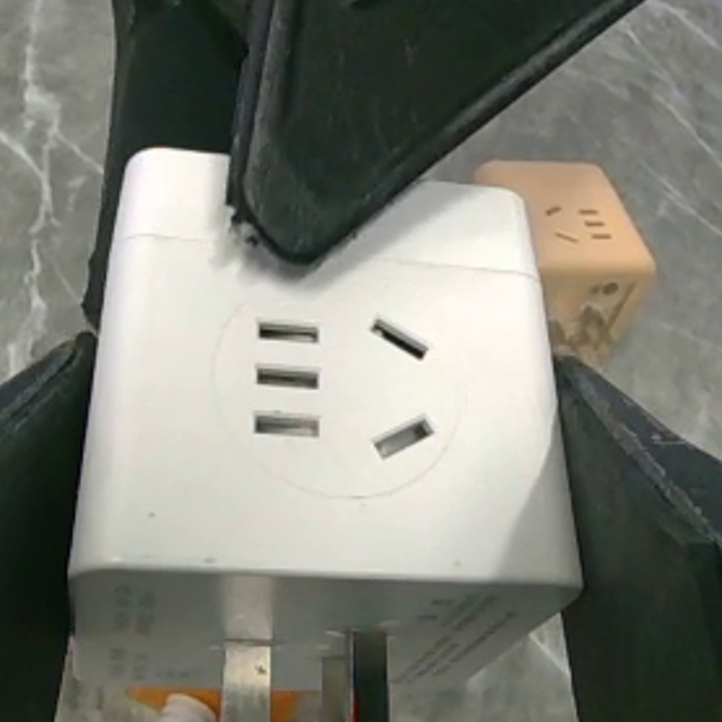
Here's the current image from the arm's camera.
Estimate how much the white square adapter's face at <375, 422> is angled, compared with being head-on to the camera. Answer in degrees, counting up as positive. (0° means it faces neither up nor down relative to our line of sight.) 24
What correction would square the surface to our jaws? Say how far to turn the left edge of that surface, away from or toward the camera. Turn it 13° away from the camera.
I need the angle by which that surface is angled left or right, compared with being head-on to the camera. 15° right.
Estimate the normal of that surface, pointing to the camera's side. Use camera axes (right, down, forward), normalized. [0.22, -0.45, -0.87]
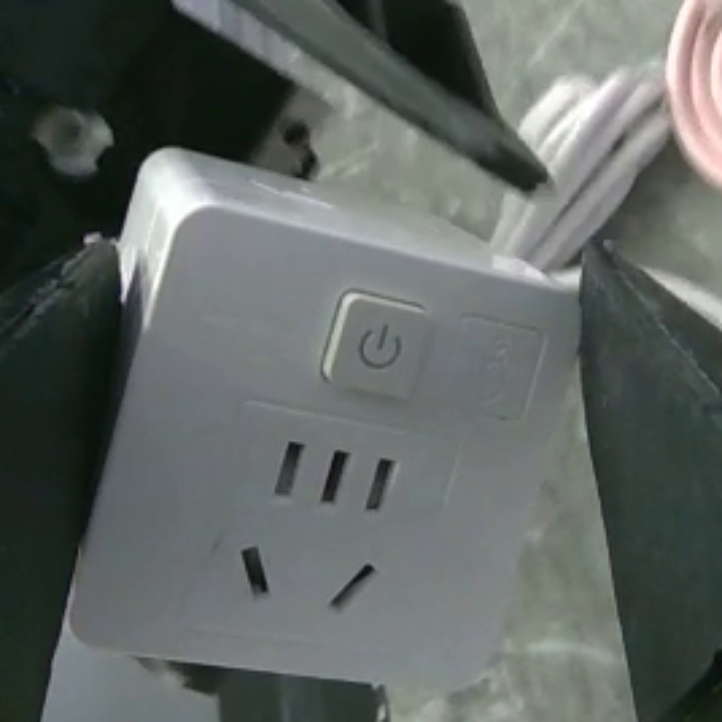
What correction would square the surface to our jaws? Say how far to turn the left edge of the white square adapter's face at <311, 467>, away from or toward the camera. Turn it 11° away from the camera.
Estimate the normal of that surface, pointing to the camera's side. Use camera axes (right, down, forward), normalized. [0.17, 0.21, -0.96]
